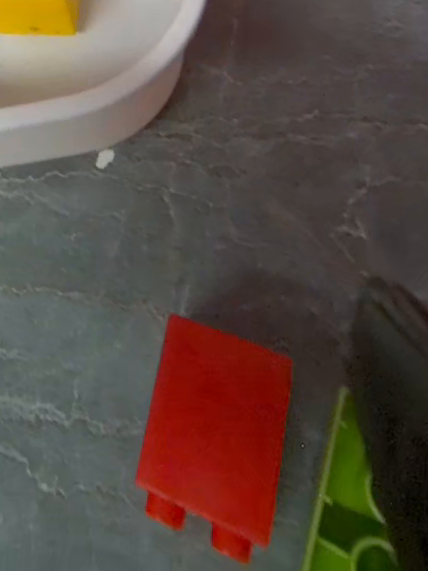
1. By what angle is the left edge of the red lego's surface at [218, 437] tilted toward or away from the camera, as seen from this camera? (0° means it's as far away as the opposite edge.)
0°.
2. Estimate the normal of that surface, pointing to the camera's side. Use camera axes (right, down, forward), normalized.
x=0.00, y=-0.18, z=-0.98
